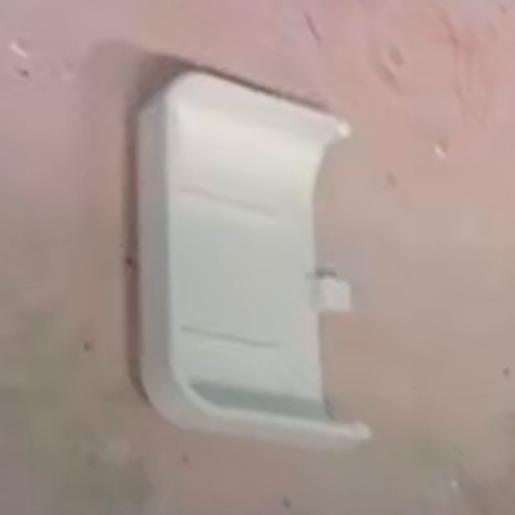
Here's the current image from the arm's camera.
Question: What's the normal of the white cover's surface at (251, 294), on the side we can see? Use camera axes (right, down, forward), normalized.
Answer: [0.64, -0.29, -0.71]

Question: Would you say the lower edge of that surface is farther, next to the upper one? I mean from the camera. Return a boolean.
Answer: false

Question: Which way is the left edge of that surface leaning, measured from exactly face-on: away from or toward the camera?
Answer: toward

